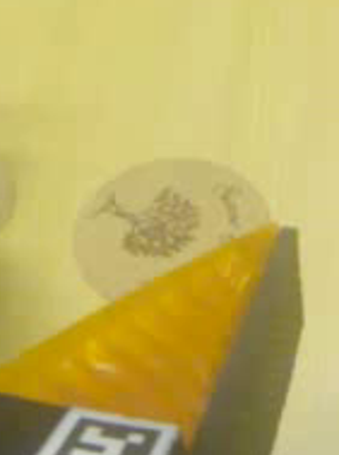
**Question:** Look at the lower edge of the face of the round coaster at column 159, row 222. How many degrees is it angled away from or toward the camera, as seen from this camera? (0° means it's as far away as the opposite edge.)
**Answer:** 30° toward

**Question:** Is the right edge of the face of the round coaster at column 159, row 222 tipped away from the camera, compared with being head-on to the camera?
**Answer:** no

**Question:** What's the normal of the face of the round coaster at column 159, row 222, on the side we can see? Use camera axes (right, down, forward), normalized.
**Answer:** [-0.28, -0.47, -0.84]

